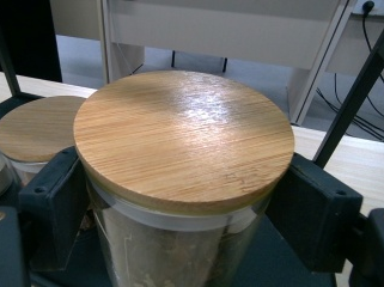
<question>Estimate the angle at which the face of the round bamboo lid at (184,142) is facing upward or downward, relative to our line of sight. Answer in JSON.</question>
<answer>{"direction": "up", "degrees": 49}</answer>
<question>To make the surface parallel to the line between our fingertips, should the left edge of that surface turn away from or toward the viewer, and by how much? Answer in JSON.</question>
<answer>{"turn": "none", "degrees": 0}</answer>
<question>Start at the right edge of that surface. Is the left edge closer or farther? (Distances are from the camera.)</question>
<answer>Closer.</answer>
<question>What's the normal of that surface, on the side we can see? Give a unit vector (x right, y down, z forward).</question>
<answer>[0.11, -0.75, -0.66]</answer>
